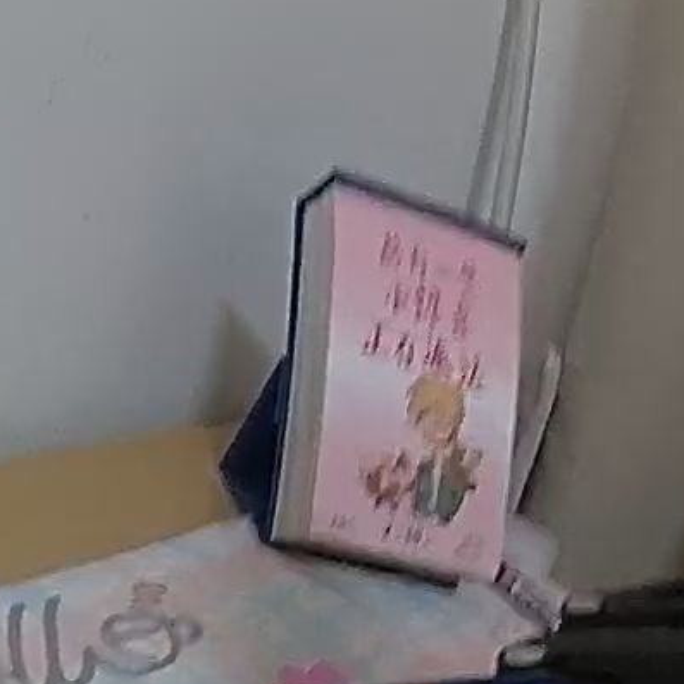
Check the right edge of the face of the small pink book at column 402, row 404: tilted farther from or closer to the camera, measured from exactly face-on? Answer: Farther
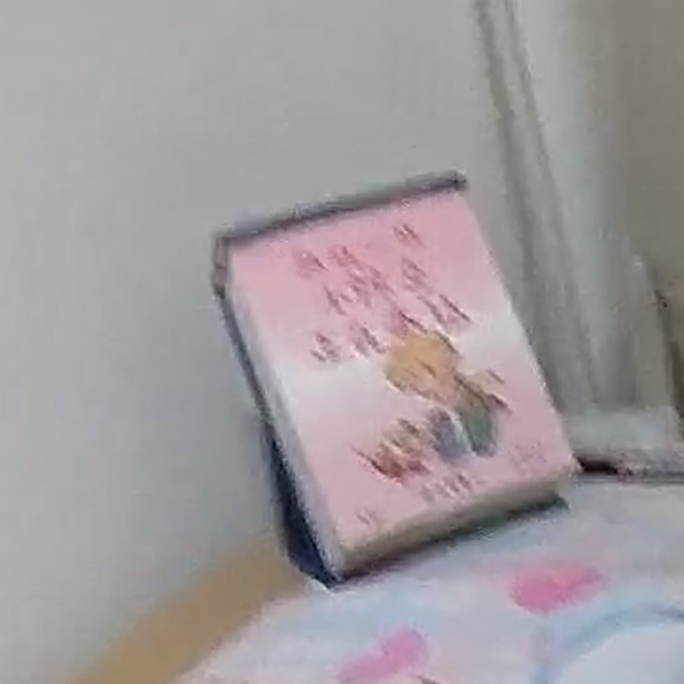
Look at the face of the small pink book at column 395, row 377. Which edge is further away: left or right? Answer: Right
